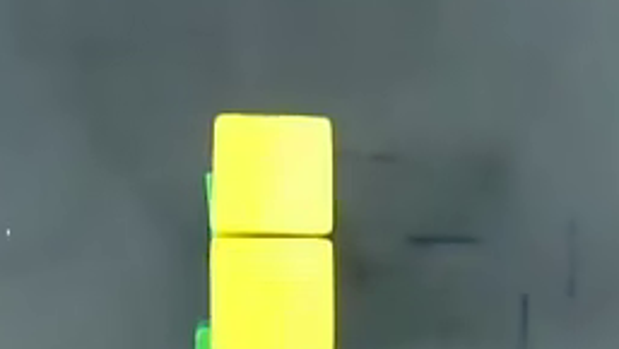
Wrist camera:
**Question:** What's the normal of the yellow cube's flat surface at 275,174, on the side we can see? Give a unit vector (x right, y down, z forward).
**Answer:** [0.14, -0.21, -0.97]

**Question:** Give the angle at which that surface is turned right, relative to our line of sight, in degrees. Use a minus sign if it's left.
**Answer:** 4

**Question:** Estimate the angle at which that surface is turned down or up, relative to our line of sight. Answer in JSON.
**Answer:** {"direction": "up", "degrees": 12}

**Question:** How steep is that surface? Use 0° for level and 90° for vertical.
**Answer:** 1°

